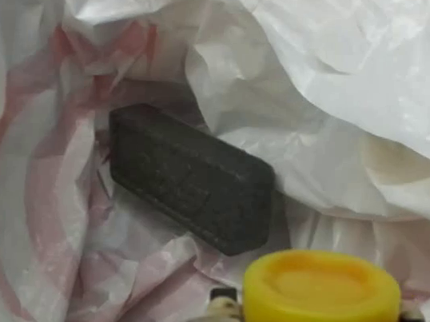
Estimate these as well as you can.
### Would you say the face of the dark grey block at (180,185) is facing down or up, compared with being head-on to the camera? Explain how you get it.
Normal (right, down, forward): (-0.70, 0.09, -0.71)
Result: down

